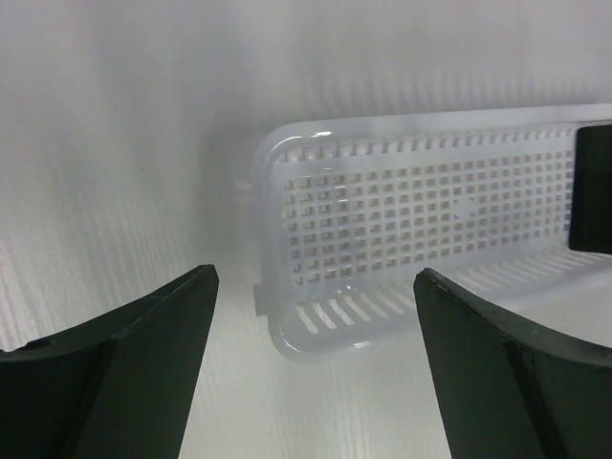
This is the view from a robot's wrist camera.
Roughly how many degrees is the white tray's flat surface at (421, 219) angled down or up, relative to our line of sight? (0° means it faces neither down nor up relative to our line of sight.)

9 degrees down

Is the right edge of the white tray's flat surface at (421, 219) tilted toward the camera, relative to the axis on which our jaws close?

No

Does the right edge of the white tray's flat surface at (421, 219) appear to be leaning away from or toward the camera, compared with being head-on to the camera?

Away

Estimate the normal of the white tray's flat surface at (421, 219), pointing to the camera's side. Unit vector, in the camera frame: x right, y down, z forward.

[0.31, 0.14, -0.94]

